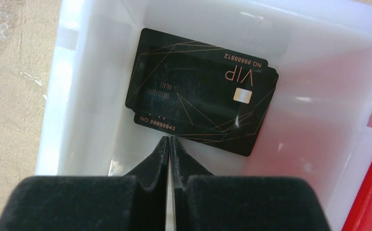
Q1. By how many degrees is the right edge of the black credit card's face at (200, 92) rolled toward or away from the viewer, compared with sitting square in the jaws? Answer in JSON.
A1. {"direction": "toward", "degrees": 3}

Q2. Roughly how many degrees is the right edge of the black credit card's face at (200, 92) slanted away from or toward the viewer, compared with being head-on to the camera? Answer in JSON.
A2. {"direction": "away", "degrees": 5}

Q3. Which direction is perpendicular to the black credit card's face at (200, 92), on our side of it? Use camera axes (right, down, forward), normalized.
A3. (0.01, 0.14, -0.99)

